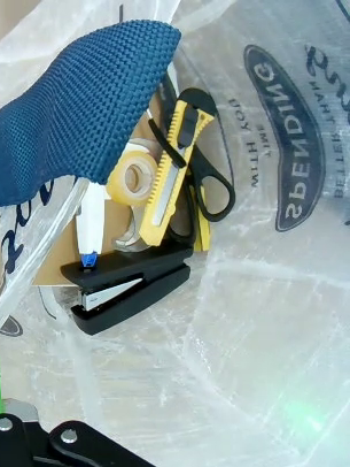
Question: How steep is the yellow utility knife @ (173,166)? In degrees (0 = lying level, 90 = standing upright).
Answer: 3 degrees

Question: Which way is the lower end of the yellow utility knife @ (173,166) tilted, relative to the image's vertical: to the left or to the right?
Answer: To the left

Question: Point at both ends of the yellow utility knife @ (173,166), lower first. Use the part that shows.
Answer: (145,242) and (197,89)

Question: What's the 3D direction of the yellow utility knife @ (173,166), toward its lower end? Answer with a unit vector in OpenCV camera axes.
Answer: (-0.38, 0.93, -0.01)

